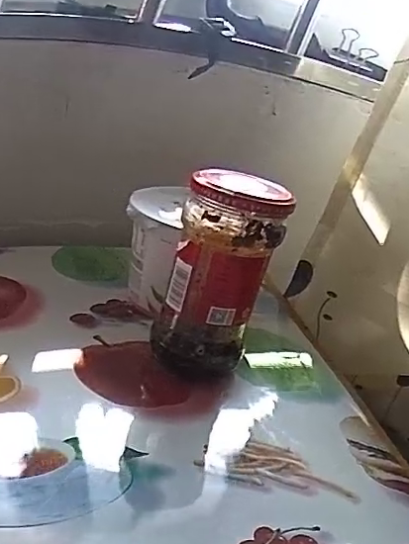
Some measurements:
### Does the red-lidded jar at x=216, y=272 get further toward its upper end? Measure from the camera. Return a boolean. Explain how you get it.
Ends: upper x=246, y=173; lower x=189, y=374
Axis, lower to upper (right, down, forward): x=0.22, y=-0.91, z=-0.36
Result: False

